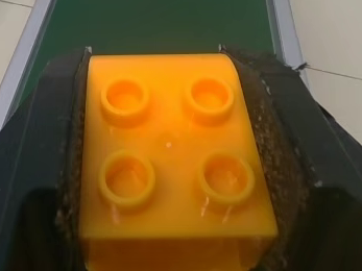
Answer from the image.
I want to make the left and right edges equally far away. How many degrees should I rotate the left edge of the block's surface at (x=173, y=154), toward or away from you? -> Turn it 6° away from me.
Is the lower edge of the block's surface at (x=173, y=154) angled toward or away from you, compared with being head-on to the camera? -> Toward.
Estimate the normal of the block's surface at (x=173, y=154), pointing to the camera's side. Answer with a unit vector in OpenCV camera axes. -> (0.10, -0.52, -0.85)
